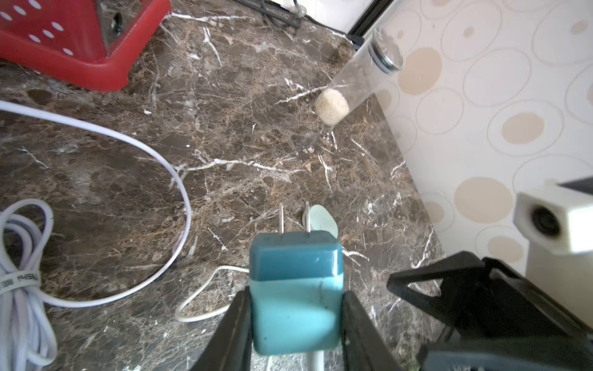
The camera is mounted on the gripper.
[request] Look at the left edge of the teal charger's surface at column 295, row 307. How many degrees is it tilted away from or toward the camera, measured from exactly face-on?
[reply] 5 degrees toward
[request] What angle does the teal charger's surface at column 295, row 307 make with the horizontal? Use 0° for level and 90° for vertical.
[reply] 35 degrees
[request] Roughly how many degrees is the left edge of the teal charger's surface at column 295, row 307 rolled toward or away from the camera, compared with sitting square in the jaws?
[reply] 4 degrees toward
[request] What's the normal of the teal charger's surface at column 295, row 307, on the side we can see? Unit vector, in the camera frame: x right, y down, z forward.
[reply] x=0.09, y=0.02, z=-1.00
